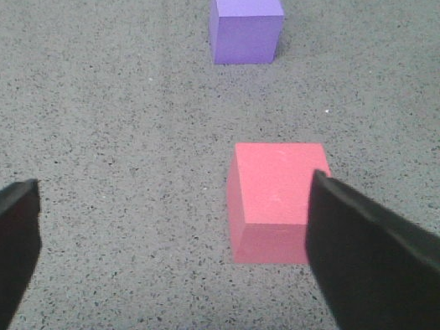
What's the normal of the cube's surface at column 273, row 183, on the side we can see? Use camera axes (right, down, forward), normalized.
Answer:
x=0.09, y=-0.56, z=-0.82
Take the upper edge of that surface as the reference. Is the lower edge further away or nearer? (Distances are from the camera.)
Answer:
Nearer.
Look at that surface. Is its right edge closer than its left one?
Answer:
No.
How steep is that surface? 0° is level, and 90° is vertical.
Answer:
0°.
